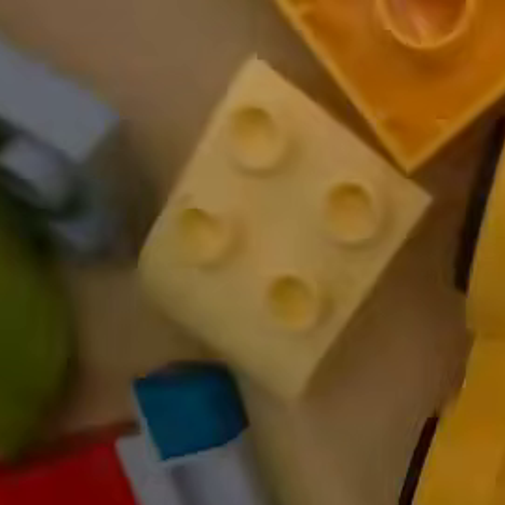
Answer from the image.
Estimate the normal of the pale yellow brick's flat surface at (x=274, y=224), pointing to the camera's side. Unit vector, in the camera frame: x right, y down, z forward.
(-0.41, 0.13, -0.90)
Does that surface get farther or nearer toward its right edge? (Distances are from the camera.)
Nearer.
